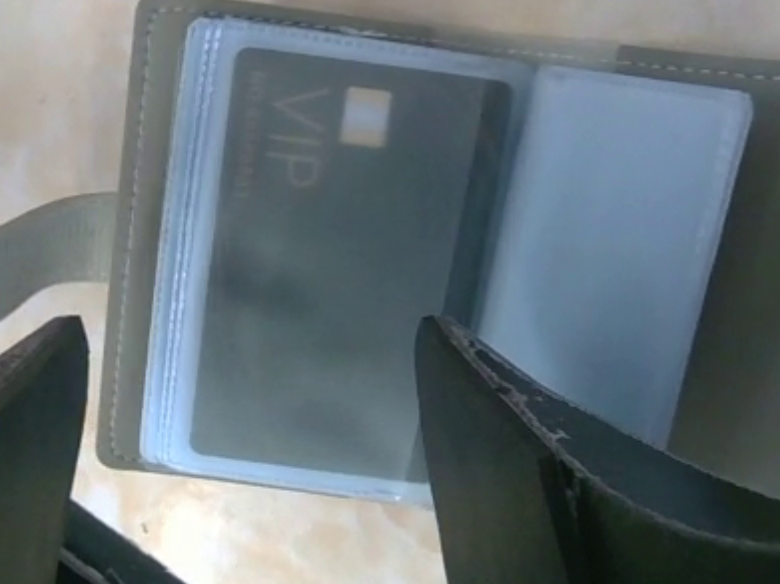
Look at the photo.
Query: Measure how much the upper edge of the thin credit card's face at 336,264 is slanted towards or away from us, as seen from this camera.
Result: 15° towards
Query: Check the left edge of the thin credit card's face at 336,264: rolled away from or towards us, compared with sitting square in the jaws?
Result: Away
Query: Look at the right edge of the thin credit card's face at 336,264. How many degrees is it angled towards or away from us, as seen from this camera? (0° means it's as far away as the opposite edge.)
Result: 4° towards
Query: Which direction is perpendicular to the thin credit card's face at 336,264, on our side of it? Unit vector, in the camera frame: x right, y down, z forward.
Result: [-0.01, 0.29, -0.96]
